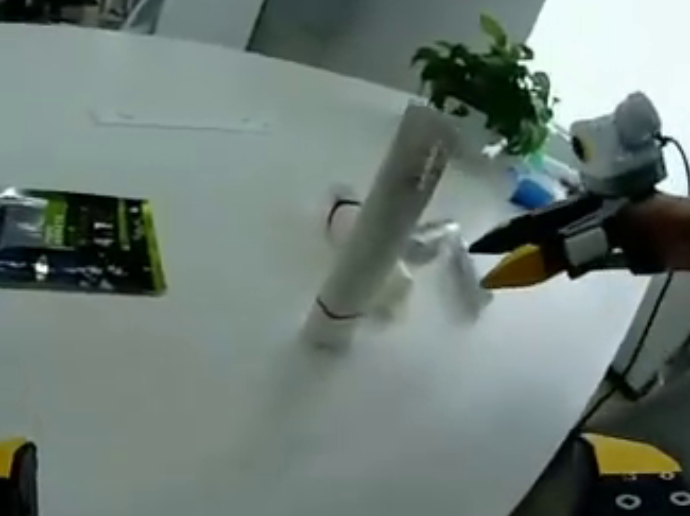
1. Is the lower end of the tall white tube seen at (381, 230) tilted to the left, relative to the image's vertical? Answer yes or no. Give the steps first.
Ends: lower (318, 346); upper (441, 112)
Result: yes
